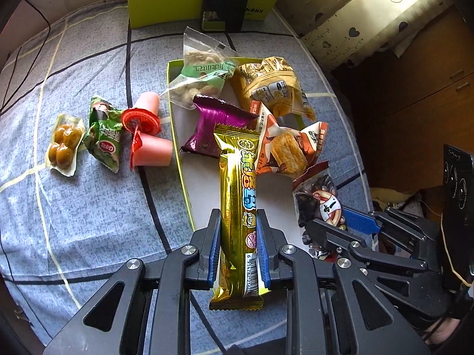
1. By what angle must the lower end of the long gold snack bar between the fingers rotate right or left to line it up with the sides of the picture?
0°
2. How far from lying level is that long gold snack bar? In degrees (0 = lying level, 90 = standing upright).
9°
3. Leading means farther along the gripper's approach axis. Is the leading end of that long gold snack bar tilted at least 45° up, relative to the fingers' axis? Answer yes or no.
yes
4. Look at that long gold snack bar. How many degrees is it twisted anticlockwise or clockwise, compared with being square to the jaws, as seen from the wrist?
1° clockwise
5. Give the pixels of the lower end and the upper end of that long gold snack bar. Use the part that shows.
column 238, row 310 and column 239, row 124
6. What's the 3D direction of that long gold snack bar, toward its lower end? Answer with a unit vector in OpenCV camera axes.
x=-0.01, y=0.95, z=-0.31
